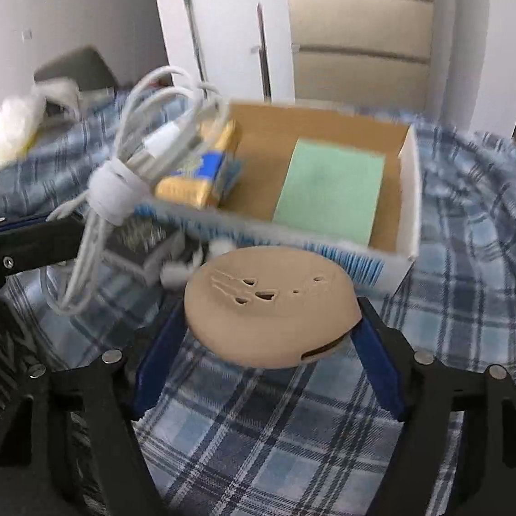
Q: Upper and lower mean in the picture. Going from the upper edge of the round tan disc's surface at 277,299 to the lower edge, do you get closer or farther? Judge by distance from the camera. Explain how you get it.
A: Normal (right, down, forward): (-0.03, -0.84, -0.55)
Result: Closer
